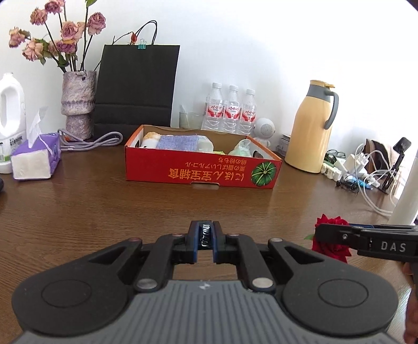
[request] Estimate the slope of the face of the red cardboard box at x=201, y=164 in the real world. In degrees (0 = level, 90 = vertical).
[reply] 88 degrees
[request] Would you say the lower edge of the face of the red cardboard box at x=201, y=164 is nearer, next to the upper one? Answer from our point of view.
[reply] no
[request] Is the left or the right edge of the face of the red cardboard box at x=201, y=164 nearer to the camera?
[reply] left
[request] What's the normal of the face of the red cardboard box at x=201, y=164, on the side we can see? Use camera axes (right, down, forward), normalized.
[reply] [0.16, 0.44, -0.88]
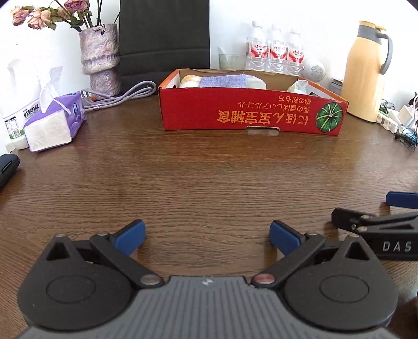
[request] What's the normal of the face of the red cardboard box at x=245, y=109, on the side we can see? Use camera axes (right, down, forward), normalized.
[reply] [0.02, 0.64, -0.77]
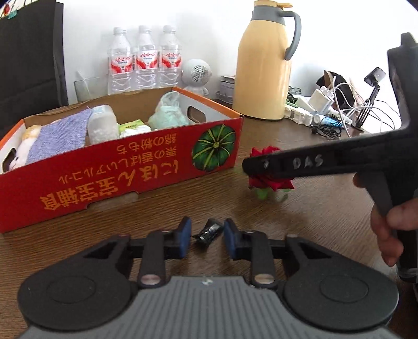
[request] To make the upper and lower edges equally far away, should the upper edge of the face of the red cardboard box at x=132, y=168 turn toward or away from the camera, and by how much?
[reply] turn it away from the camera by 33 degrees
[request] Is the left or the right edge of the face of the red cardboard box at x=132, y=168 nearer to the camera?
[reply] left
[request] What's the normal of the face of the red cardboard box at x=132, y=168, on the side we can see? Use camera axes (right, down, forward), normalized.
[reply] [0.51, 0.54, -0.67]
